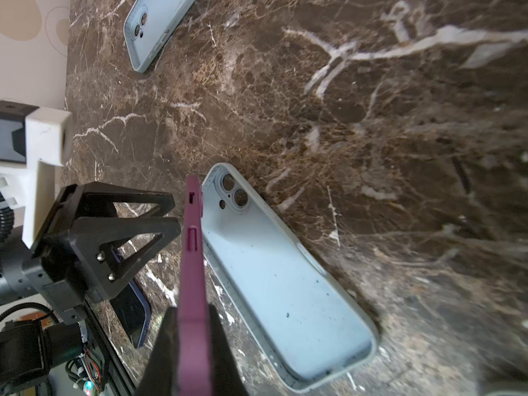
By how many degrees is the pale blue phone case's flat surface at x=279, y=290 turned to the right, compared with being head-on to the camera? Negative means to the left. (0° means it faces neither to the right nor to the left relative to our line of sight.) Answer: -30
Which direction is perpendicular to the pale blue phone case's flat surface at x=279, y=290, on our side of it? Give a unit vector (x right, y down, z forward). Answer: [-0.50, 0.06, -0.86]
